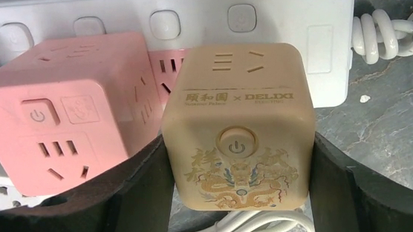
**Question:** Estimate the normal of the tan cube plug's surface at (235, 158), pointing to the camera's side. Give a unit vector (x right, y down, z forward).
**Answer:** x=-0.11, y=0.47, z=-0.88

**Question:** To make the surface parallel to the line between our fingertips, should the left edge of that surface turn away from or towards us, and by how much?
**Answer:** 0°

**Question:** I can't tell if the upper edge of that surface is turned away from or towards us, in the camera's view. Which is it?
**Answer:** towards

